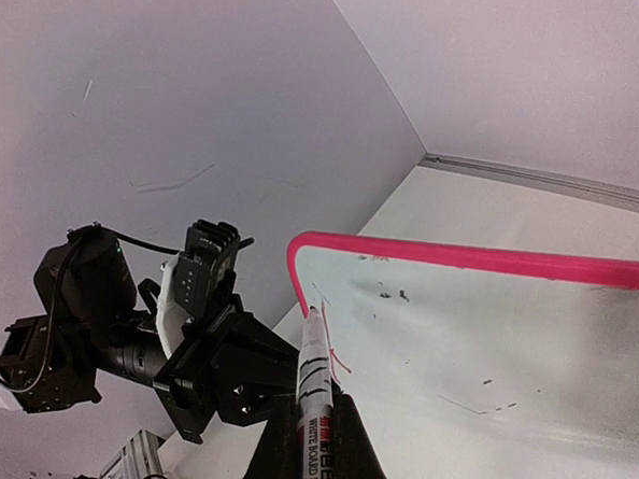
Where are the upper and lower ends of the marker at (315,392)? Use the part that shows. (314,307) and (316,478)
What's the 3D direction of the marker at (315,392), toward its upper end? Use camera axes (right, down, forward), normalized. (-0.02, -0.25, 0.97)
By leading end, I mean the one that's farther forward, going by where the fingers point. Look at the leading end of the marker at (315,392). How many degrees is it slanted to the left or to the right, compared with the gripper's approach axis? Left by 1°.
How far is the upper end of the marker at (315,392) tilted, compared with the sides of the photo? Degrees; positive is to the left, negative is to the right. 1
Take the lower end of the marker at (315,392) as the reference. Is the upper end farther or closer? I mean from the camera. Farther.
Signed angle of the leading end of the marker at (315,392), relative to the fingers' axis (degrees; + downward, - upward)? 15
